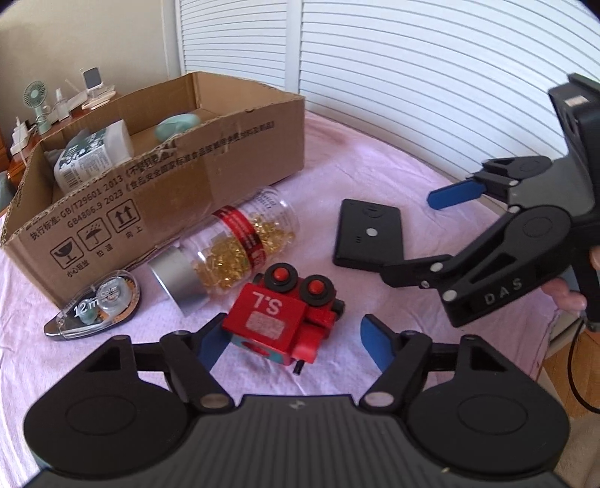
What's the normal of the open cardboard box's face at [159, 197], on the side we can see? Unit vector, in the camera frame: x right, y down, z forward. (0.67, 0.55, -0.50)
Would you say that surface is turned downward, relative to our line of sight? Yep.
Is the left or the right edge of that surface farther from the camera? The right edge.
